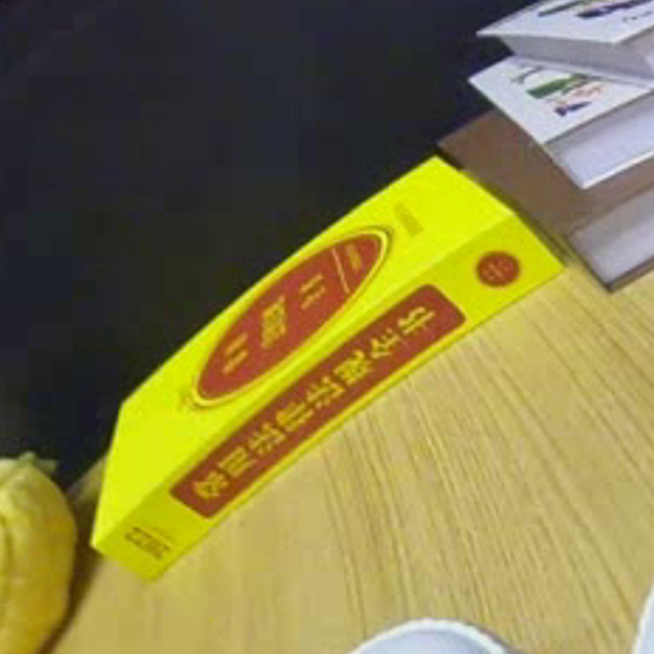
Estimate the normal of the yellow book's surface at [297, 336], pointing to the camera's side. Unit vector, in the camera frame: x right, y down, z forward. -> [-0.69, -0.66, -0.31]
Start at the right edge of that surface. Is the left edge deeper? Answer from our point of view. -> yes
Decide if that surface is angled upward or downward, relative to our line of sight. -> up
